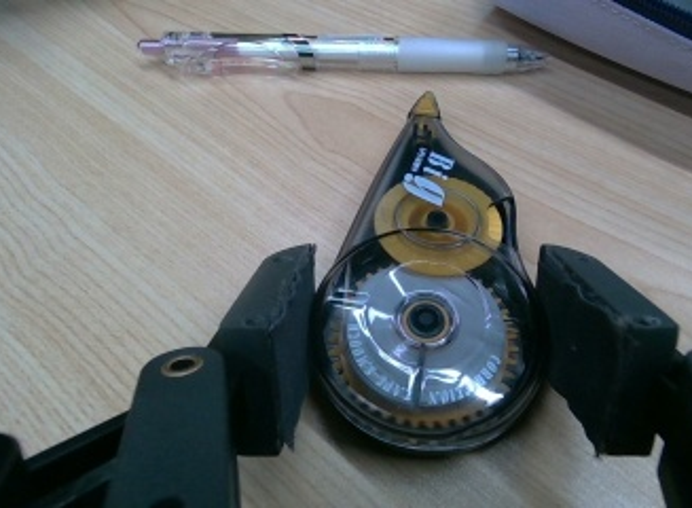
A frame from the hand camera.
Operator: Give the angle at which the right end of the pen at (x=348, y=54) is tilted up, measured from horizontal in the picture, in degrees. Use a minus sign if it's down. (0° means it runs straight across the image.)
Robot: -1
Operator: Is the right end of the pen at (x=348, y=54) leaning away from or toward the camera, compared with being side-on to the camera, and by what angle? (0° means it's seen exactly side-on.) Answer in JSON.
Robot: {"direction": "toward", "degrees": 7}
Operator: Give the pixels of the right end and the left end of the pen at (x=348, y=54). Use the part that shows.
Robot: (x=544, y=57) and (x=139, y=52)
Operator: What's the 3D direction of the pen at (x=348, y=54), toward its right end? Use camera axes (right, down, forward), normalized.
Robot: x=0.99, y=0.02, z=-0.11
